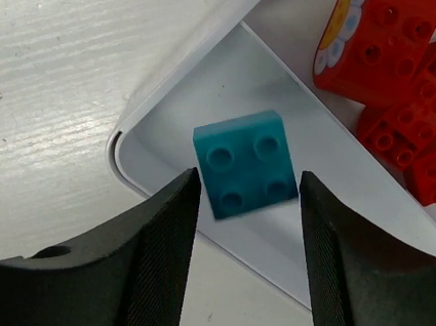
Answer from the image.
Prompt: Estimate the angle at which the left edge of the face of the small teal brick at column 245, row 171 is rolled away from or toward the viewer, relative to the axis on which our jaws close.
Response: 6° toward the viewer

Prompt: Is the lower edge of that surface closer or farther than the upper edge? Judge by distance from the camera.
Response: farther

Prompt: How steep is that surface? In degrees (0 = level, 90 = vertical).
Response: 13°

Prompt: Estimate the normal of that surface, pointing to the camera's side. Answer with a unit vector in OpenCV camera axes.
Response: [-0.01, 0.25, -0.97]

